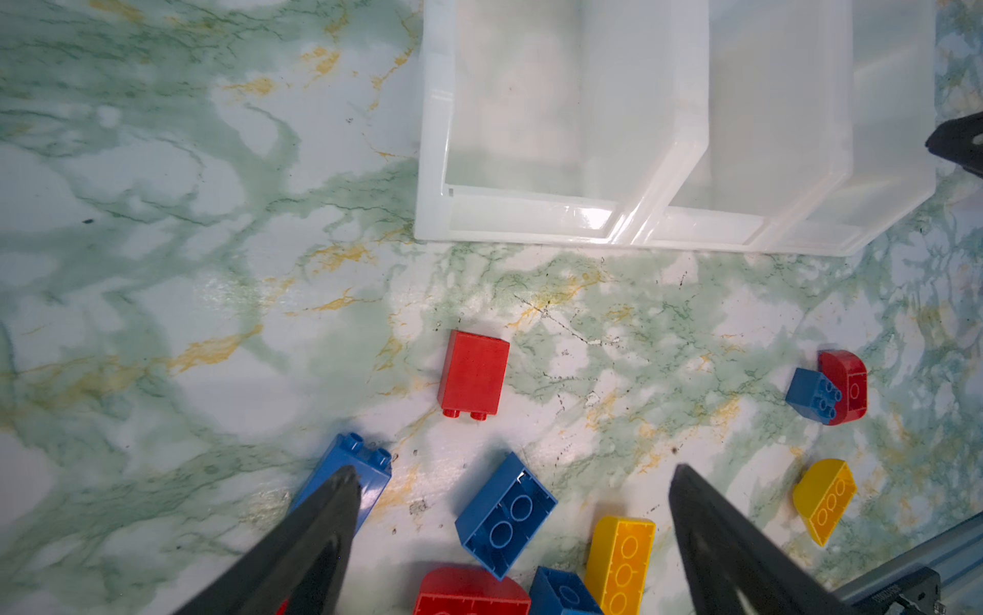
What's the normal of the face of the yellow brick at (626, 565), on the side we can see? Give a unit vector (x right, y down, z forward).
(0.32, 0.07, -0.94)
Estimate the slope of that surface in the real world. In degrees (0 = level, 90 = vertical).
1°
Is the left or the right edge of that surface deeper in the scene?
right
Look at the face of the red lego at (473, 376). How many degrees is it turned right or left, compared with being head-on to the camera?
15° right
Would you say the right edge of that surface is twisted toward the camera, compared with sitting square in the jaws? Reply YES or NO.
NO
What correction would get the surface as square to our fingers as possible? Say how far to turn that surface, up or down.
turn it 26° down
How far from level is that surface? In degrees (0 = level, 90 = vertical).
1°
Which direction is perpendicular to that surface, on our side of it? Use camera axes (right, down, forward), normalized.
(0.29, 0.06, -0.95)
